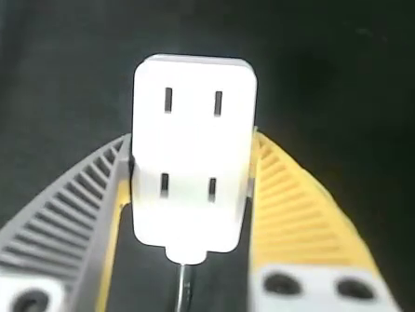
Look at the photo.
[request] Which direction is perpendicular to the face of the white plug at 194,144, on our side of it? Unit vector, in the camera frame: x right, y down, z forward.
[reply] [-0.01, 0.31, -0.95]
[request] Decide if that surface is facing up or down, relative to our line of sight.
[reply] down
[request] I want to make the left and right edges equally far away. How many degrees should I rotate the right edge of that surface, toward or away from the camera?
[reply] turn it 2 degrees away from the camera
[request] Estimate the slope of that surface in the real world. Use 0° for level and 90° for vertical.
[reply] 3 degrees
